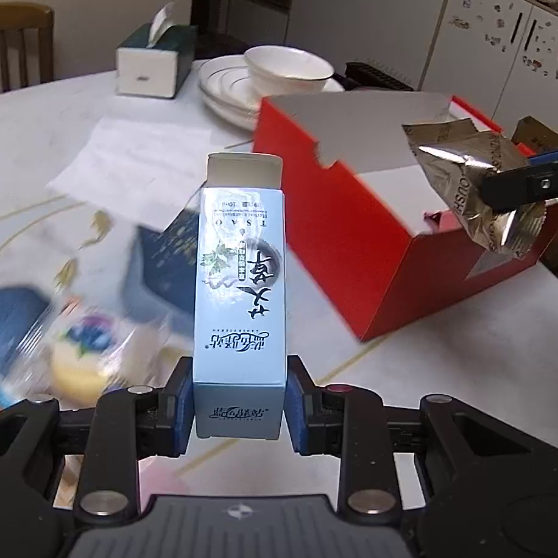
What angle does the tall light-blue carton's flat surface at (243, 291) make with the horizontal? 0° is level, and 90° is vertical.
27 degrees

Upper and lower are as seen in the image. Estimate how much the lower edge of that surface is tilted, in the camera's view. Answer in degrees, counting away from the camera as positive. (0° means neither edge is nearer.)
-16

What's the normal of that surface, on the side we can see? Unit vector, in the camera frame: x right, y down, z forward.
x=0.09, y=-0.30, z=-0.95

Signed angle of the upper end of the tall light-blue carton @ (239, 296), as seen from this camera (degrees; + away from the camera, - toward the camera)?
16

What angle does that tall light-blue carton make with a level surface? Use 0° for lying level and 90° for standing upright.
28 degrees

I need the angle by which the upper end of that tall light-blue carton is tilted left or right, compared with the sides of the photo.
2 degrees right

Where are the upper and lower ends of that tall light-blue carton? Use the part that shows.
(245, 152) and (234, 439)

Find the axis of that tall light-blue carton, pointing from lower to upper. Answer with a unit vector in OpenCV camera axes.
x=0.01, y=-0.96, z=0.28

